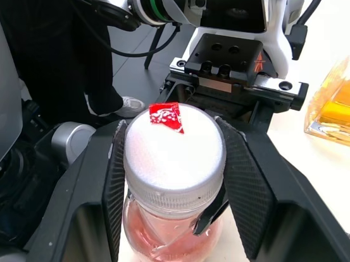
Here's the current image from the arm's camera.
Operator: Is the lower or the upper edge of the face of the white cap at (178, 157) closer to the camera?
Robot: the lower edge
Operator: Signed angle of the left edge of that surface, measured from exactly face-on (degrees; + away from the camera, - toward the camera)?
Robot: -4
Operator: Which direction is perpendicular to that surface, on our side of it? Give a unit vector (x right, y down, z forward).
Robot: (0.04, -0.48, -0.88)
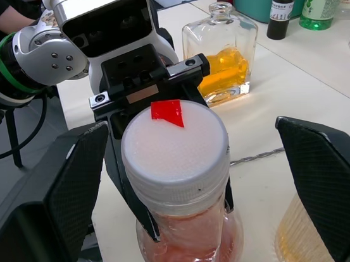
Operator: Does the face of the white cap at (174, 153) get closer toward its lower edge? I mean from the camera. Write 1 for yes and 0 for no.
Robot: 1
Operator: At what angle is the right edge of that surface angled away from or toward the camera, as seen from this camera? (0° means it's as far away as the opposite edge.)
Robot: 3° toward the camera
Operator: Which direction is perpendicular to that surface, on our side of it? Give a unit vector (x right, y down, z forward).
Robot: (-0.04, -0.62, -0.78)
